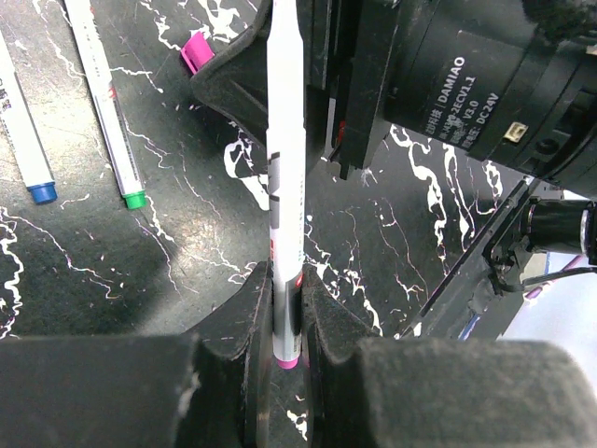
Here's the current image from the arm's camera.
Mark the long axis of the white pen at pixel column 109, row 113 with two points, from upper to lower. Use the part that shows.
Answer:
column 74, row 0 and column 137, row 208
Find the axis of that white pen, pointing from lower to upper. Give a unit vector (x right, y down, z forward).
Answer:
x=-0.20, y=-0.96, z=-0.22
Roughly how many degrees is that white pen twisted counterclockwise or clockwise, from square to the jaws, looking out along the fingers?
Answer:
counterclockwise by 15°
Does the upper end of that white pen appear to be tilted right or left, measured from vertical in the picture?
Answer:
left
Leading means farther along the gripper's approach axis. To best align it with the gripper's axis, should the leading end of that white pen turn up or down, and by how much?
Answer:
turn it down by 53°
